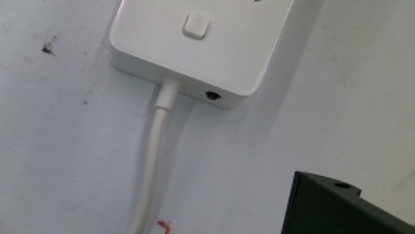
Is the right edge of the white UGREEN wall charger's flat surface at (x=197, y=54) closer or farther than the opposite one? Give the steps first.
Normal (right, down, forward): (0.24, -0.20, -0.95)
Result: Farther

